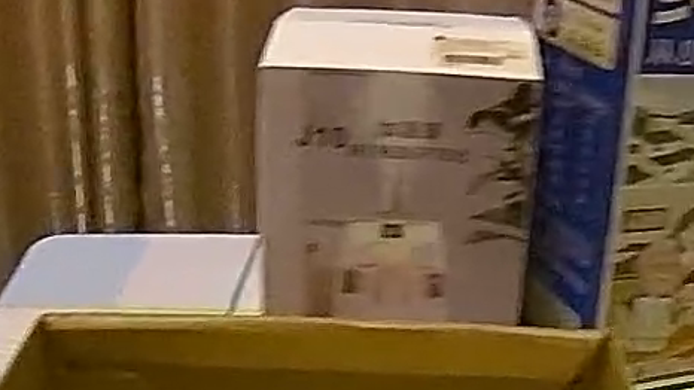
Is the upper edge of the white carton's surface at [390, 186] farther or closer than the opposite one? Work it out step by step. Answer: Normal (right, down, forward): (-0.05, 0.36, -0.93)
Result: Closer.
